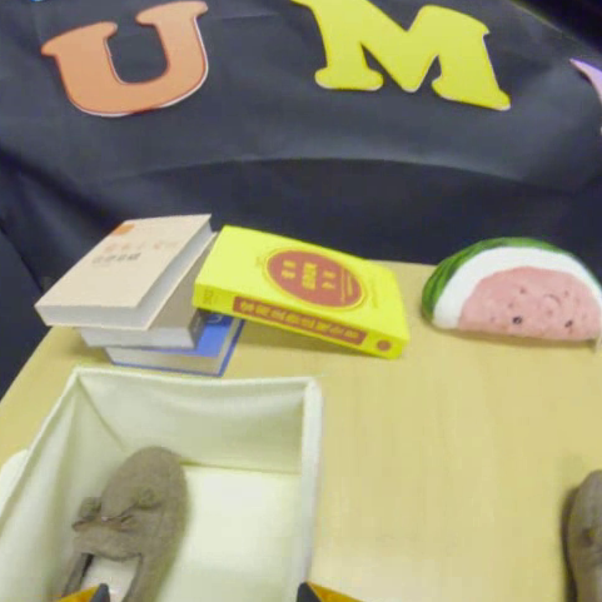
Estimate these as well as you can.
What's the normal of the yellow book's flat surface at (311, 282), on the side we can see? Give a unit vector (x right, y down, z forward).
[0.28, -0.73, -0.62]
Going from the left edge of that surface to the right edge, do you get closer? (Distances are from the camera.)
no
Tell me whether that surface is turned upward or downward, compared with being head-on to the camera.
upward
